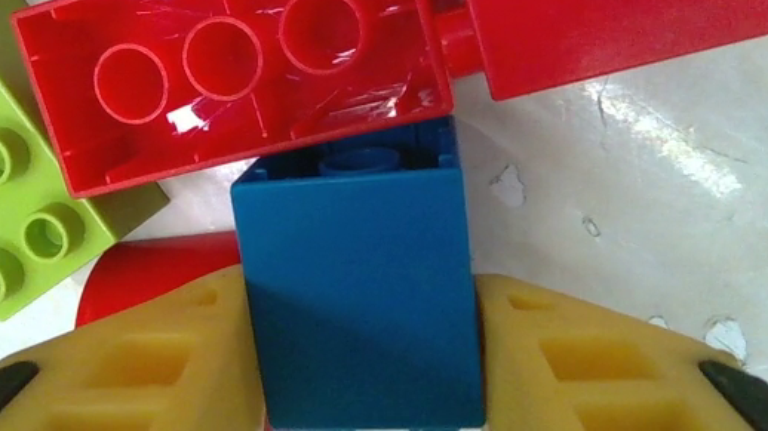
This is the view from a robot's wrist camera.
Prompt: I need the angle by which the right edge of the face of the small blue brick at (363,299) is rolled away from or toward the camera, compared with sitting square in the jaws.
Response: 9° toward the camera

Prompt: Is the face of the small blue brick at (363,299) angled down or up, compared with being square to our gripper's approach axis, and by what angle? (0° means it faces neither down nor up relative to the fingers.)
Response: 15° up

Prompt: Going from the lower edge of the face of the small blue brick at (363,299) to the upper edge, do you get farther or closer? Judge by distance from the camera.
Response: closer

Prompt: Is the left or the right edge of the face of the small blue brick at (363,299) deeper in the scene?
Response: the left edge

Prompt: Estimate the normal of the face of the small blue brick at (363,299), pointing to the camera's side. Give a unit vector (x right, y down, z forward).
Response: x=-0.11, y=0.39, z=-0.91

